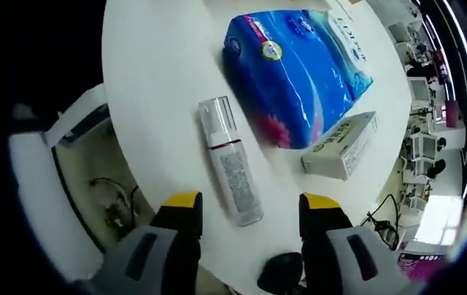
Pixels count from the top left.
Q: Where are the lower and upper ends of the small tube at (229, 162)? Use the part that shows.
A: (250, 224) and (212, 99)
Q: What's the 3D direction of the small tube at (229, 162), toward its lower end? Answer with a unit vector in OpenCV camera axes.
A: (0.27, 0.96, 0.11)
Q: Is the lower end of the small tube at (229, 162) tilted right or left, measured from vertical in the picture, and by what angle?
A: 17 degrees right
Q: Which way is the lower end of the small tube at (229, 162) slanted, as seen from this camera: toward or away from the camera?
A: Away
